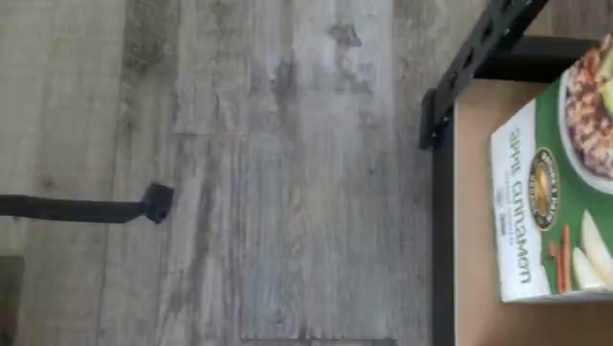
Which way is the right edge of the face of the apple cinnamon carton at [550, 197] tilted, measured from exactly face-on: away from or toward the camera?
toward
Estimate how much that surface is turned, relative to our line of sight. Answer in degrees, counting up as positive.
2
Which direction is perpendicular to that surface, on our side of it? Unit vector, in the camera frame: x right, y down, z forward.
[-1.00, -0.01, -0.08]
